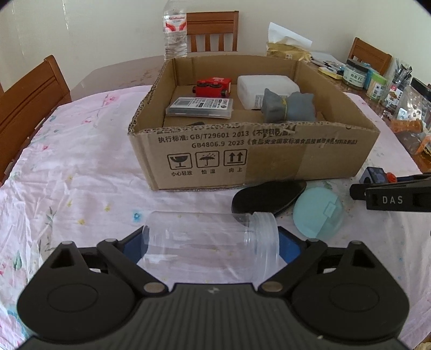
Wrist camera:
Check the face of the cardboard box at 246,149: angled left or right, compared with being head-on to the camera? right
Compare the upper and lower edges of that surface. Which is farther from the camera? lower
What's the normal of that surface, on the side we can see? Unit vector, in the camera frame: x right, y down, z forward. (0.07, 0.74, -0.67)
